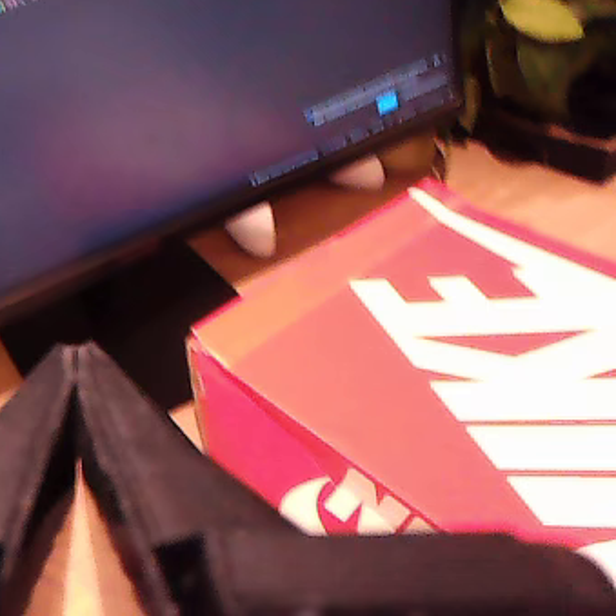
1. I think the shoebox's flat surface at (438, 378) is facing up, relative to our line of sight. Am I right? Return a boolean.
True
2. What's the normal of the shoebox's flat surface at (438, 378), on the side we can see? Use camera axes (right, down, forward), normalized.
(-0.02, -0.75, -0.66)
